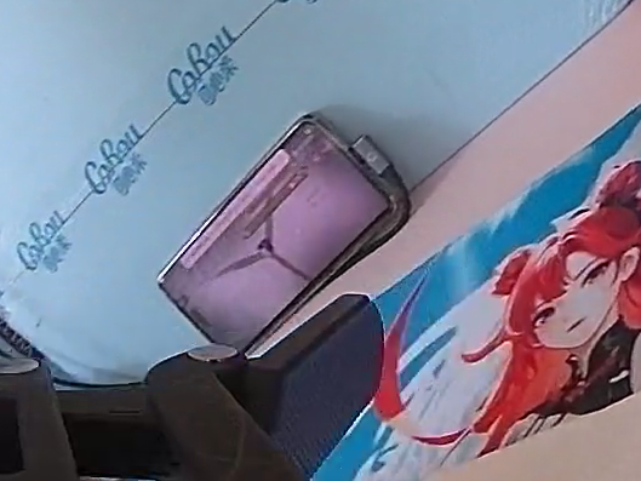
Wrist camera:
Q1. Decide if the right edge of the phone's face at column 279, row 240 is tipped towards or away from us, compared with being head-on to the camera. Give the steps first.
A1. Normal (right, down, forward): x=-0.30, y=0.34, z=-0.89
Result: towards

